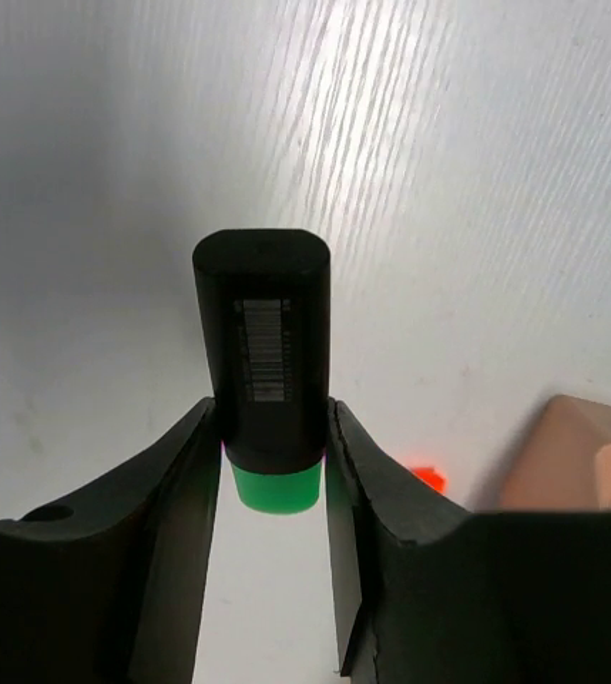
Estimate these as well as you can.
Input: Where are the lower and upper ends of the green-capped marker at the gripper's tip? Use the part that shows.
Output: (277,513) and (263,230)
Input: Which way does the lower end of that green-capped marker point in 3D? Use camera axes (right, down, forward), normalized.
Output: x=-0.01, y=0.68, z=0.73
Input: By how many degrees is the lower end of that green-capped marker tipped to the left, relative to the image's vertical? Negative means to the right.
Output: -3
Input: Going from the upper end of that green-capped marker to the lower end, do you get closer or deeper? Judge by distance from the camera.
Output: deeper
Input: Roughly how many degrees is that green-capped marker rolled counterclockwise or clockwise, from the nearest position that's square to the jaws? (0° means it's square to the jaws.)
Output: 0°
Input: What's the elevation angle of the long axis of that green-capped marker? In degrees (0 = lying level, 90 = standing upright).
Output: 21°
